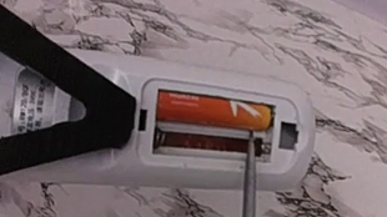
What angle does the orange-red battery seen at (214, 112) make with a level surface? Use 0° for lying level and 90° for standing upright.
11 degrees
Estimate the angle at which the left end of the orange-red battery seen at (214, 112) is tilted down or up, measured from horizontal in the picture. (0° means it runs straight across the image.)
up by 7 degrees
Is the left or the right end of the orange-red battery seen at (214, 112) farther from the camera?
right
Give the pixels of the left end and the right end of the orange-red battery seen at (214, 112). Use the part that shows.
(157, 105) and (272, 120)
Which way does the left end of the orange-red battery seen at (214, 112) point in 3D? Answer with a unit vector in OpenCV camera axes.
[-0.94, -0.12, -0.33]
